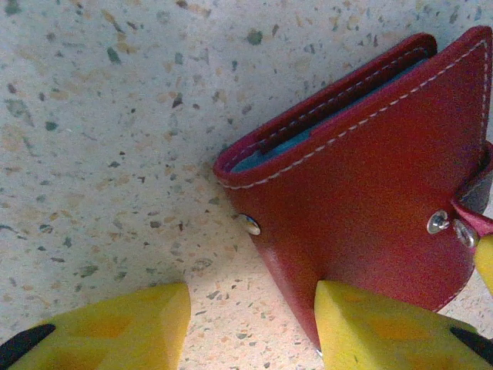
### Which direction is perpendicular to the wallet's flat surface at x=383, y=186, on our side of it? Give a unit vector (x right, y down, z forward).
[0.35, 0.41, -0.85]

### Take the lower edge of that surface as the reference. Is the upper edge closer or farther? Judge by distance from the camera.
closer

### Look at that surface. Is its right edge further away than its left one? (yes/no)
yes

